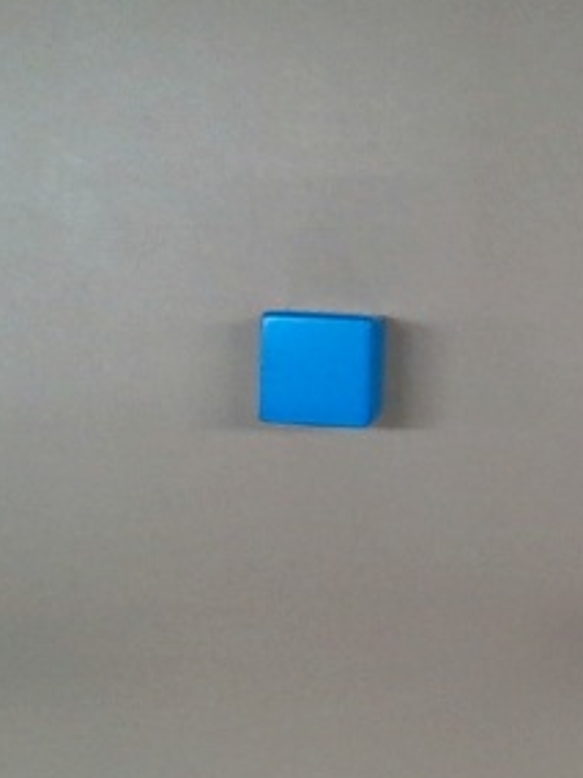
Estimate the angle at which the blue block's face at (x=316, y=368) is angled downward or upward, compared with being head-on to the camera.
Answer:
Down by 5 deg.
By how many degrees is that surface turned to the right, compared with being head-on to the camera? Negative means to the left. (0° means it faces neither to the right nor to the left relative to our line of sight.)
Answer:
-11
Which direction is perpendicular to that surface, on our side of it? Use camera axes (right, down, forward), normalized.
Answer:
(-0.20, 0.10, -0.97)
